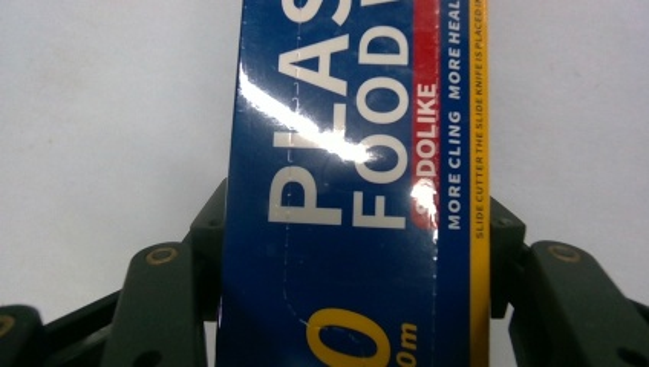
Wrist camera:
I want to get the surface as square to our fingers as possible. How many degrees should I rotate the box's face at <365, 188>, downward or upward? turn it down by 22 degrees
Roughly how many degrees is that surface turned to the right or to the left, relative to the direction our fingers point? left by 4 degrees
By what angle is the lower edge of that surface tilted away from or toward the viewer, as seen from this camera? toward by 4 degrees
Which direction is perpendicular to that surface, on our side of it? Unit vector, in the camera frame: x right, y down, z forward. x=-0.06, y=-0.08, z=-0.99
